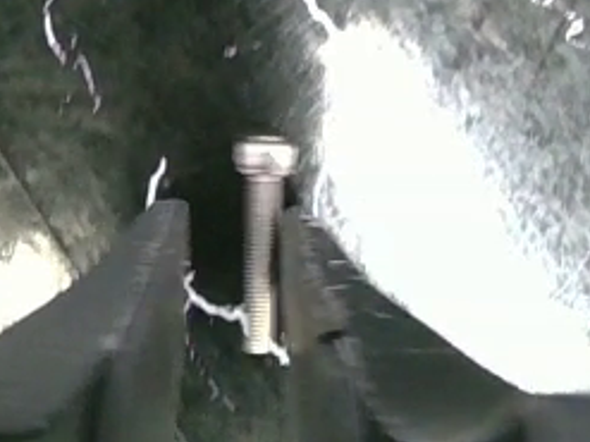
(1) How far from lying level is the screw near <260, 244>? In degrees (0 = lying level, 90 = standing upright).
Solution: 4 degrees
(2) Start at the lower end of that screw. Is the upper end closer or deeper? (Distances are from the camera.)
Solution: Closer
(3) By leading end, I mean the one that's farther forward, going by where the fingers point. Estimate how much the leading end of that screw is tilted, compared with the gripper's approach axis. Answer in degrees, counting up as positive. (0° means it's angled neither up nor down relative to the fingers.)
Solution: 51
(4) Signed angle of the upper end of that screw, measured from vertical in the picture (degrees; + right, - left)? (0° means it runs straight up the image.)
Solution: 3
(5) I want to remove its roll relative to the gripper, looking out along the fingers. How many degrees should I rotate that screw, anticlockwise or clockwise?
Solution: Turn it anticlockwise by 2 degrees
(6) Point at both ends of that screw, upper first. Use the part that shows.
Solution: <265, 136> and <255, 354>
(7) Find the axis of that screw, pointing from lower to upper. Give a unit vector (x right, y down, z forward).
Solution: [0.06, -0.95, -0.30]
